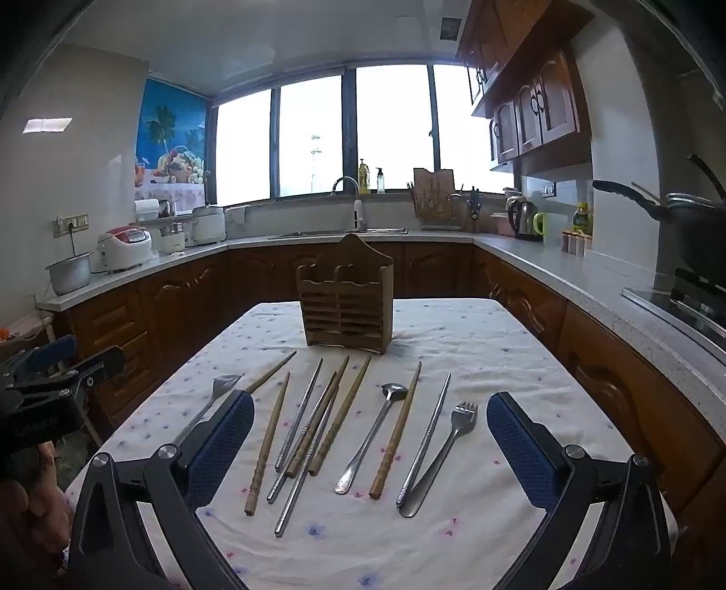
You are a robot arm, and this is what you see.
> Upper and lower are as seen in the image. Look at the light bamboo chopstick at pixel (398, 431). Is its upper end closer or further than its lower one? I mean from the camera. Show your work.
Ends: upper (420, 362); lower (372, 498)
Axis, lower to upper (right, down, forward): [0.33, -0.29, 0.90]
Result: Further
